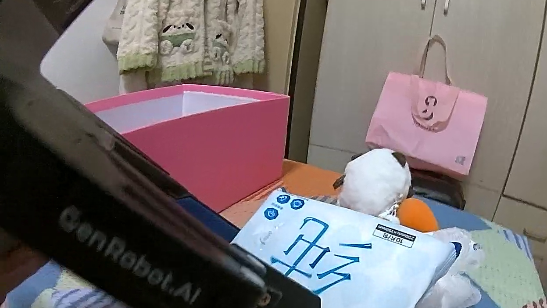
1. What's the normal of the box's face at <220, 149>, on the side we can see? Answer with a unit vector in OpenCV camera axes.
x=0.83, y=0.21, z=-0.52
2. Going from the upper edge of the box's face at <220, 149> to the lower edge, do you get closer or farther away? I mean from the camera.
Farther away.
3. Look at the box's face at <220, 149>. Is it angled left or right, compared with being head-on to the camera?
Right.
